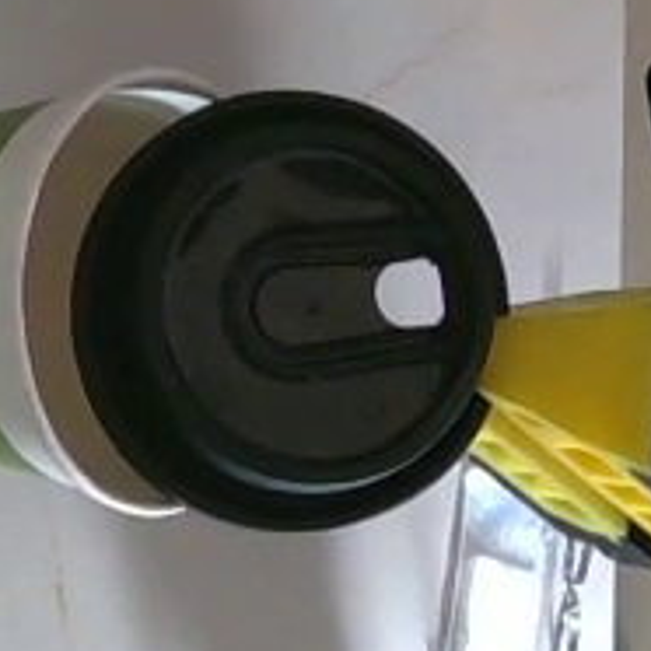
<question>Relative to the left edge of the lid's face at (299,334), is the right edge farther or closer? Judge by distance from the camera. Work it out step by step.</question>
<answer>Normal (right, down, forward): (0.40, -0.11, -0.91)
Result: farther</answer>
